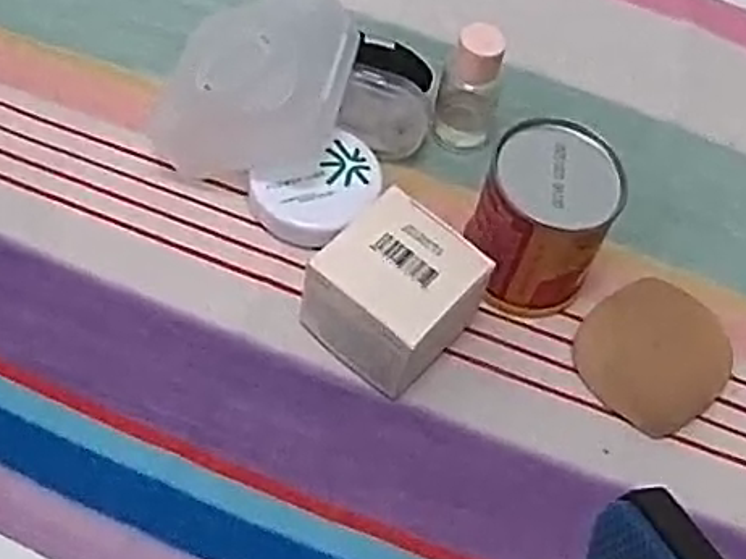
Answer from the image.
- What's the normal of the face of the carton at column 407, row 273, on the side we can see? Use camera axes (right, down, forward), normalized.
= x=0.11, y=-0.50, z=-0.86
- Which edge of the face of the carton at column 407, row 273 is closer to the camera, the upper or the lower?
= the lower edge
